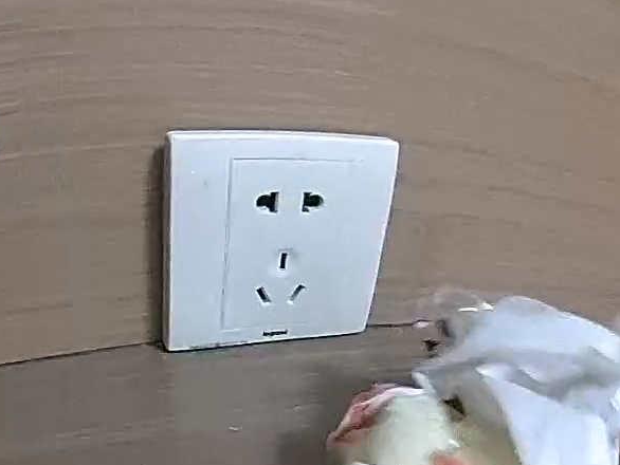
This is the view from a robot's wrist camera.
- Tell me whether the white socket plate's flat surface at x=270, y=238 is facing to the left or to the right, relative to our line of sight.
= to the right
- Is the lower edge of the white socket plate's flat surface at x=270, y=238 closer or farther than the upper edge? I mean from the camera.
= farther
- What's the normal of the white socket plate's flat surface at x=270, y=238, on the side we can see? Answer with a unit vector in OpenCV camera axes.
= (0.39, 0.33, -0.86)
